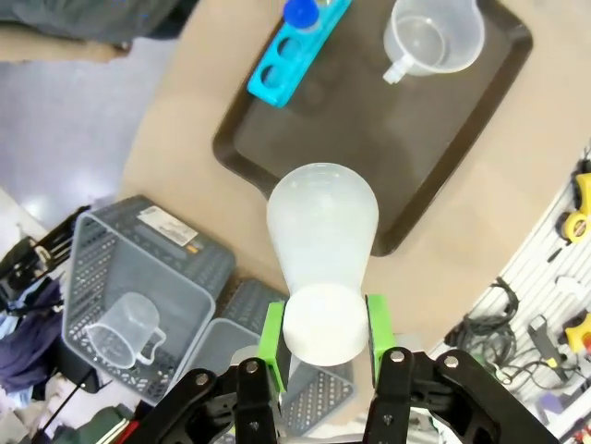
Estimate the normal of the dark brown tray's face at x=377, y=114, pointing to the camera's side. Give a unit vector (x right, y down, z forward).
x=-0.14, y=0.35, z=-0.93

